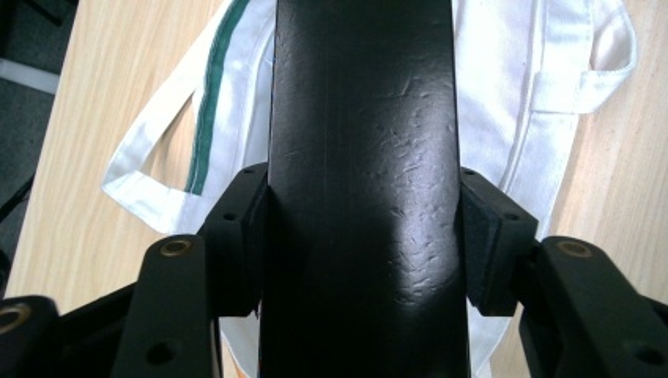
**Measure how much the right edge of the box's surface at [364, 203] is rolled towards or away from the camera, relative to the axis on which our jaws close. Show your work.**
Normal (right, down, forward): (-0.03, -0.15, -0.99)
Line between the fingertips: (1.00, 0.00, 0.00)
Result: Towards by 2°

